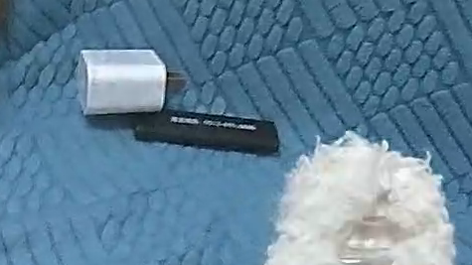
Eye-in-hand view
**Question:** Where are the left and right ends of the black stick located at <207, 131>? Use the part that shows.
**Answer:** <134, 124> and <281, 139>

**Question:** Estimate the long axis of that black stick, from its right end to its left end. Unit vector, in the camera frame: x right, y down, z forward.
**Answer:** (-0.95, -0.11, -0.29)

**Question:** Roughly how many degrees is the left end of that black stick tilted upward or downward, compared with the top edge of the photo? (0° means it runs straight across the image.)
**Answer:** Upward by 6°.

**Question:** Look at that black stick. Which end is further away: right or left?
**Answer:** The right end.

